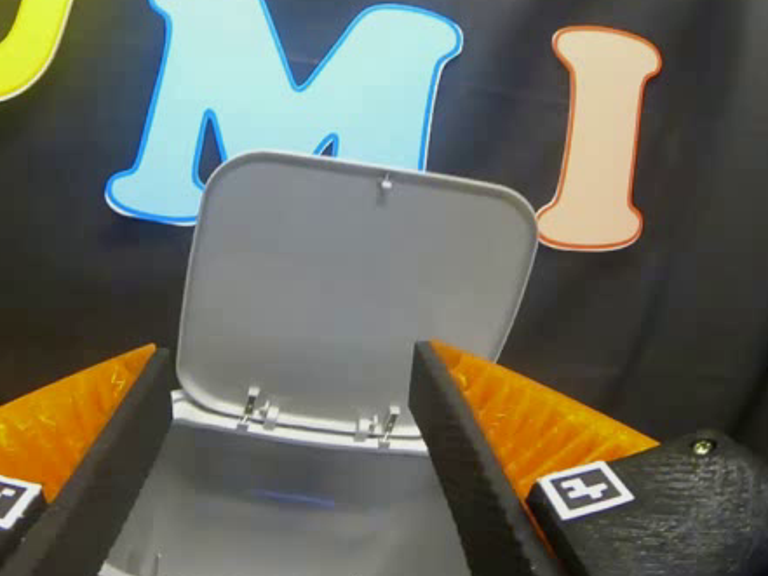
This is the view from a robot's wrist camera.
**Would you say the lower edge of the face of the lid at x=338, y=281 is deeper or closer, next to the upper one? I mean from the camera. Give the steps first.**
Normal (right, down, forward): [0.13, 0.41, -0.91]
Result: Deeper.

